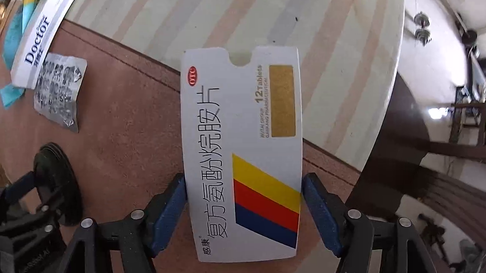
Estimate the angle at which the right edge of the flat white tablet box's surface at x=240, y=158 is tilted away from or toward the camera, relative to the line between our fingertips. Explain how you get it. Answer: Normal (right, down, forward): (-0.01, 0.07, -1.00)
Line between the fingertips: (1.00, 0.00, -0.01)
Result: 0°.
